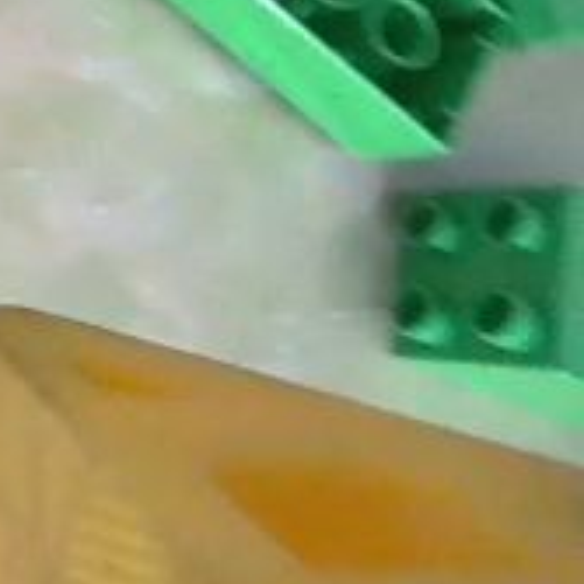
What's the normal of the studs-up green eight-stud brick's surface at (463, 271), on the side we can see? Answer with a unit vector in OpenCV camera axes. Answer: x=-0.69, y=-0.26, z=-0.68
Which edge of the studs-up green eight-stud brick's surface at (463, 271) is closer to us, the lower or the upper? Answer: lower
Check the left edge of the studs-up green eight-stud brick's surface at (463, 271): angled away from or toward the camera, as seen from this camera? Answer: away
